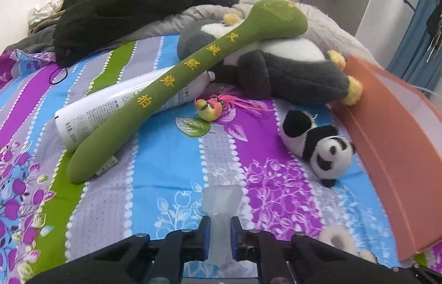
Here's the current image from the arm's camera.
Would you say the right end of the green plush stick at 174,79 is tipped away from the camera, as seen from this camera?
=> Yes.
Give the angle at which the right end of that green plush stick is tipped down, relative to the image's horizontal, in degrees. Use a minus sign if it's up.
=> -38
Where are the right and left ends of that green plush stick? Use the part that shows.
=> 298,5 and 72,182
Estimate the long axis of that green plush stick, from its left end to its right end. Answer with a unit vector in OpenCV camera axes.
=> (0.67, -0.68, 0.30)
